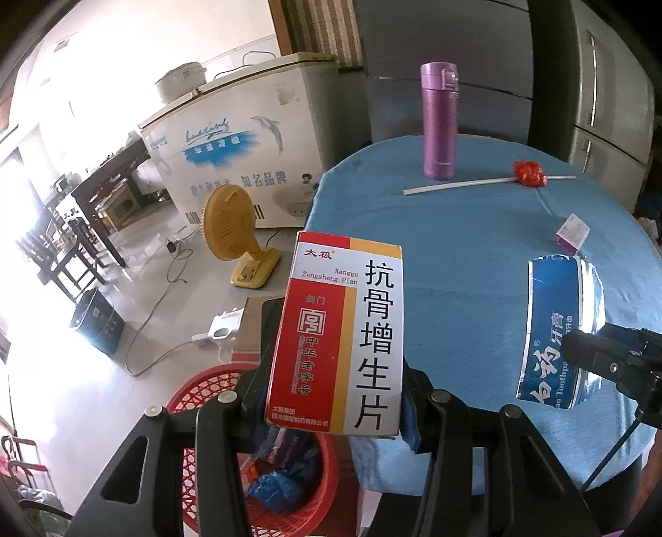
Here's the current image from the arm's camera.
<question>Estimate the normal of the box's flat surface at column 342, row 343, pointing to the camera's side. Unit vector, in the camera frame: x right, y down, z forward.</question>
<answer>[0.13, -0.49, -0.86]</answer>
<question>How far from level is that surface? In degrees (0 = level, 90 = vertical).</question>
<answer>21°</answer>
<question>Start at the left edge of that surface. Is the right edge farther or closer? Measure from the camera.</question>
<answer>farther</answer>
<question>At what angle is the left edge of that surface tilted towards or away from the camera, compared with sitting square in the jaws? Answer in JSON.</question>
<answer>{"direction": "towards", "degrees": 6}</answer>
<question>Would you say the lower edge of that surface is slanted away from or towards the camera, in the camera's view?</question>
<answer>towards</answer>
